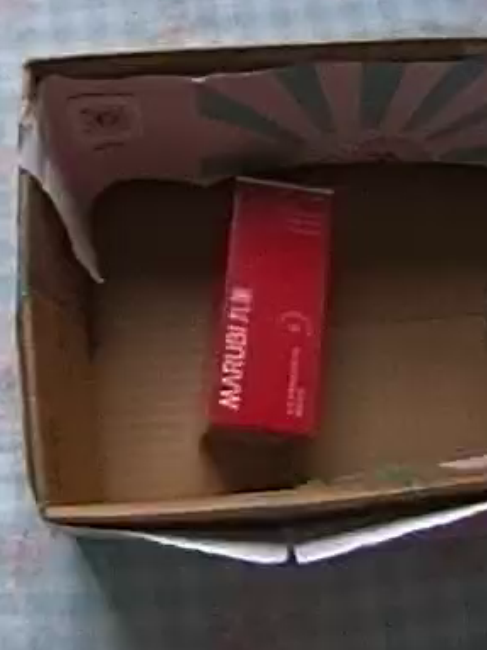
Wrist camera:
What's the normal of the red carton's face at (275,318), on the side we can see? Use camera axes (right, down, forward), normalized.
(0.12, -0.28, -0.95)

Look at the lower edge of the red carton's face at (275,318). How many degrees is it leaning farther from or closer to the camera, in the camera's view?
17 degrees closer

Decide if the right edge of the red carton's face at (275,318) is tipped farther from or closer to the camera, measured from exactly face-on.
farther

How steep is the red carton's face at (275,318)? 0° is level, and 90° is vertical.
5 degrees

